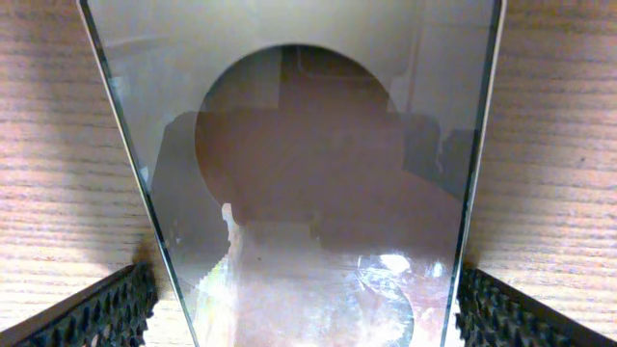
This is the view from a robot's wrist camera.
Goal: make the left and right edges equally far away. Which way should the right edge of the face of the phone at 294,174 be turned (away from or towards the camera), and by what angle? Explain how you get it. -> Normal (right, down, forward): x=-0.02, y=0.42, z=-0.91
Result: Turn it away from the camera by 4 degrees.
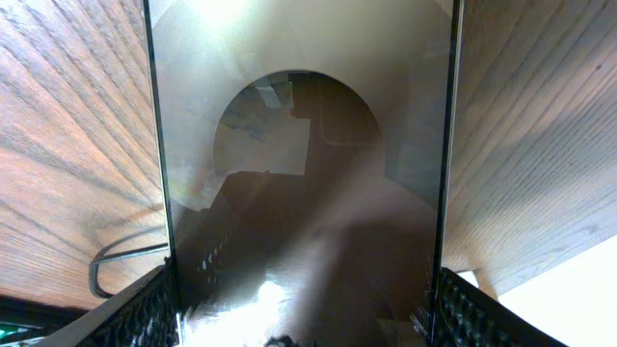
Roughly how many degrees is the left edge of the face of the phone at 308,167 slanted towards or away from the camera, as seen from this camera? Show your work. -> Normal (right, down, forward): x=-0.11, y=0.18, z=-0.98
Result: Away by 7 degrees.
